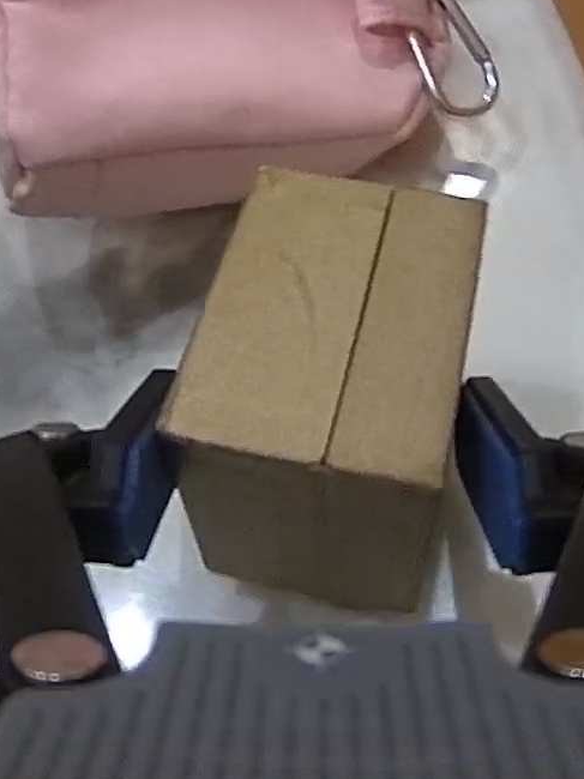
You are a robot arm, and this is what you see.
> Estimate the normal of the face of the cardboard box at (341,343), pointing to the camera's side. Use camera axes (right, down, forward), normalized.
x=-0.06, y=-0.45, z=-0.89
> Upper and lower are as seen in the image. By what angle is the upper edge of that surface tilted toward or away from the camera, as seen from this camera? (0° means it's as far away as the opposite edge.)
Away from the camera by 30 degrees
